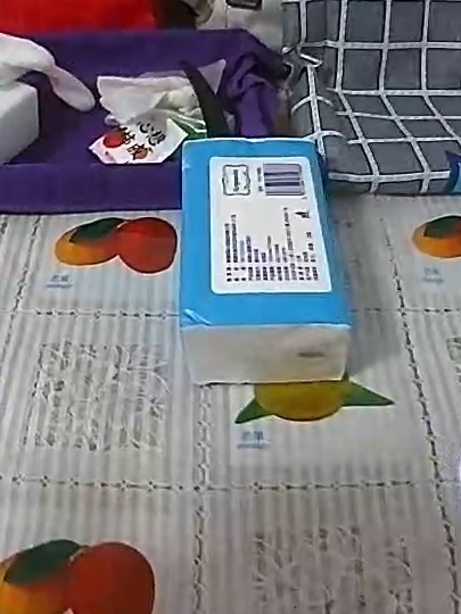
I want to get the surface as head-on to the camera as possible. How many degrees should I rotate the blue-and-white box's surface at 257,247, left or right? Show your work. Normal (right, down, forward): x=0.01, y=-0.63, z=-0.78
Result: Turn it left by 3 degrees
